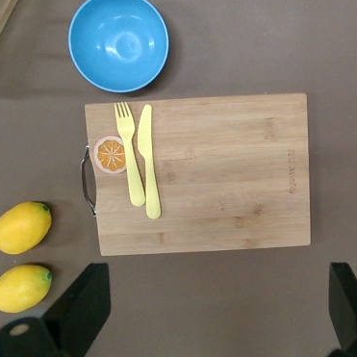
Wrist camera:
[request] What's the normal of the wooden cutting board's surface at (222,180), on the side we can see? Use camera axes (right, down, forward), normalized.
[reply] (-0.16, 0.25, -0.95)
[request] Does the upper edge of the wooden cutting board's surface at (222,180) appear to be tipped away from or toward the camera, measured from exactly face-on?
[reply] Toward the camera.
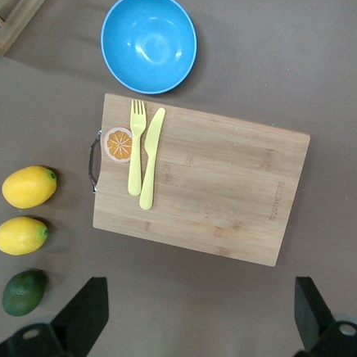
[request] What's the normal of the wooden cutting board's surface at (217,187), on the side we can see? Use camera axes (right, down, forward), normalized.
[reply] (-0.21, 0.30, -0.93)
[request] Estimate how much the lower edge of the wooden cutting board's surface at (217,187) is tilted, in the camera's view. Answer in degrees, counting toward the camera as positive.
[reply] -19
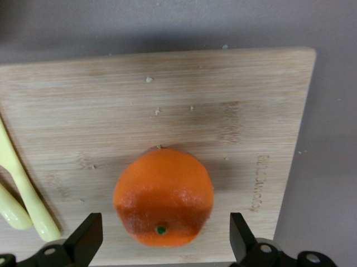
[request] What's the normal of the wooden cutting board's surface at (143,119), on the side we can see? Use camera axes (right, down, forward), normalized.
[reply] (-0.01, 0.47, -0.88)
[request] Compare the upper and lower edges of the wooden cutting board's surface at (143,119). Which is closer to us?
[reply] The upper edge.
